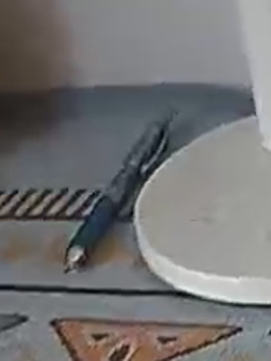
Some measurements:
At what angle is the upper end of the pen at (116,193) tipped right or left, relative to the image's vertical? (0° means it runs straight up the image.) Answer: Right by 35 degrees.
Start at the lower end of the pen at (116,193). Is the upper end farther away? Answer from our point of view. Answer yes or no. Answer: Yes.
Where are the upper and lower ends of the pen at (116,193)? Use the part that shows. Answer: (170,118) and (64,270)
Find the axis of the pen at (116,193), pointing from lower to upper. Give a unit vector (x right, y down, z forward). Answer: [0.36, -0.51, 0.78]
